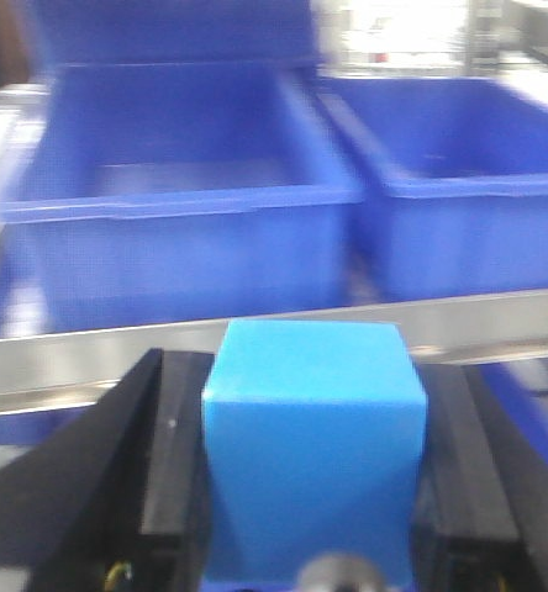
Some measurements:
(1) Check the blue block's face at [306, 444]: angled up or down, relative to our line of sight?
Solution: Down.
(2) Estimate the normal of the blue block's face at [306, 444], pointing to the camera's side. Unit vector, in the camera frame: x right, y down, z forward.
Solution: (0.00, 0.41, -0.91)
